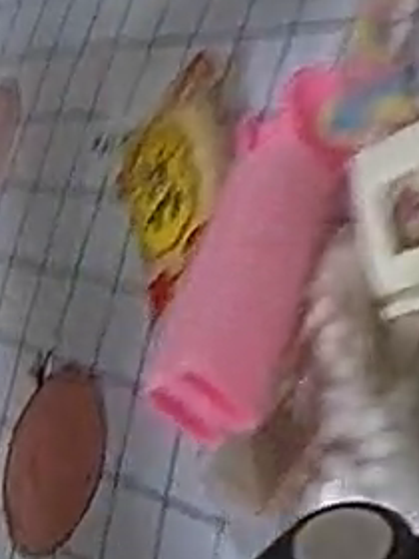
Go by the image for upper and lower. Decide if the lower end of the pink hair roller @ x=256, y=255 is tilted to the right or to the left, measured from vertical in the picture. To the left
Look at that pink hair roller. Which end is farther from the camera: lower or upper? The upper end
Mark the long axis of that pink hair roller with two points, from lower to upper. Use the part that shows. x=198, y=443 and x=324, y=69
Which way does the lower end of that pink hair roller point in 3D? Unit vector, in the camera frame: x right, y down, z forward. (-0.29, 0.71, -0.64)
